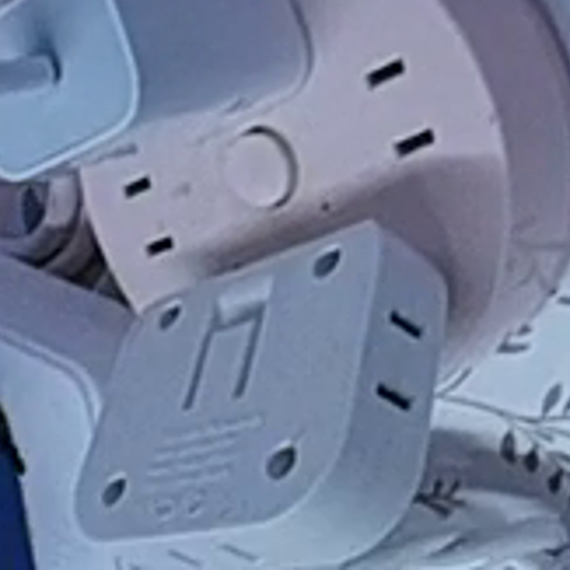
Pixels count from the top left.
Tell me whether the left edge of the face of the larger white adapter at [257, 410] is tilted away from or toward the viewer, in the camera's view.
away
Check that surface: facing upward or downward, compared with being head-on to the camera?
up
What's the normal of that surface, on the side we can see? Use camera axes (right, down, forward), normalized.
x=-0.68, y=-0.50, z=-0.53
